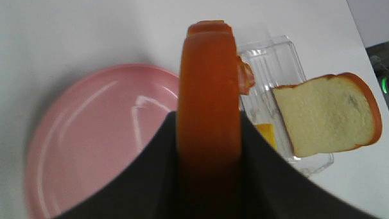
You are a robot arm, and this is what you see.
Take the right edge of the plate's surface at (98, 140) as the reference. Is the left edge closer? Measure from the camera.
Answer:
Yep.
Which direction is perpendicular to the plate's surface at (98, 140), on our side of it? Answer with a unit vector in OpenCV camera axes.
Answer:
[0.53, -0.14, -0.83]
